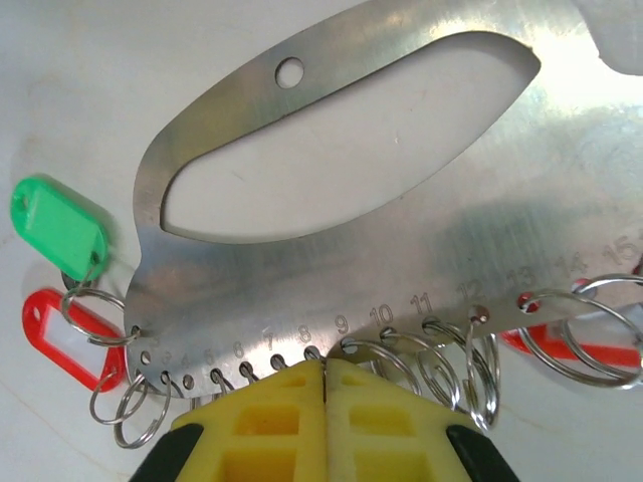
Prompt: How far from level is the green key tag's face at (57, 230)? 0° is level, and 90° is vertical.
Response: 2°

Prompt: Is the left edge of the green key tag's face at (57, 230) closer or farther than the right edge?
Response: farther

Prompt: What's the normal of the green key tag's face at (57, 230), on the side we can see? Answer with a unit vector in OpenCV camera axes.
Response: x=-0.31, y=0.02, z=-0.95

